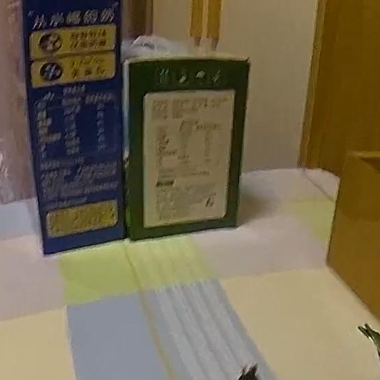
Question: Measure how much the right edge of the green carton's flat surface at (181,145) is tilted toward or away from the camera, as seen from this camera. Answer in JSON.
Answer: {"direction": "away", "degrees": 20}

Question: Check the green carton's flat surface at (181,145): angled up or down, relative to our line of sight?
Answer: down

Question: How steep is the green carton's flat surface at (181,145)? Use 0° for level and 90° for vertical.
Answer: 89 deg

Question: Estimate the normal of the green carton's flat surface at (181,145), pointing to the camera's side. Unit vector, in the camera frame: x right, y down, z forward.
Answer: x=0.34, y=0.35, z=-0.87

